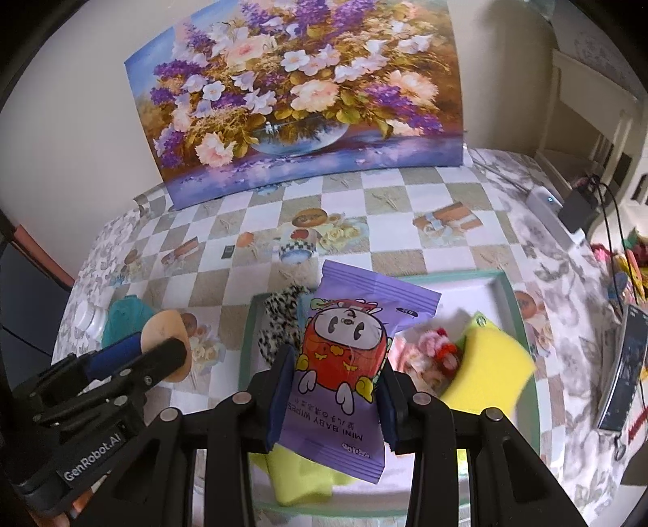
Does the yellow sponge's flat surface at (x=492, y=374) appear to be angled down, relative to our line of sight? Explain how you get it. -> Normal (right, down, forward): [-0.18, -0.56, -0.81]
Result: no
